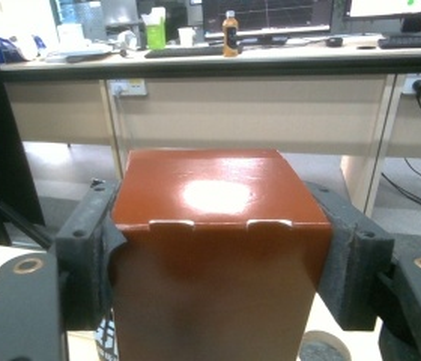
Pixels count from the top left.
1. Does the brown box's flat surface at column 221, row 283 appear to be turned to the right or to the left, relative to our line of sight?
Right.
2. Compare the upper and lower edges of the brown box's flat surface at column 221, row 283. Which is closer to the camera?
Upper.
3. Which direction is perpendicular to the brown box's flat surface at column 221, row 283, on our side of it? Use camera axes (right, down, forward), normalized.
(0.17, 0.44, -0.88)
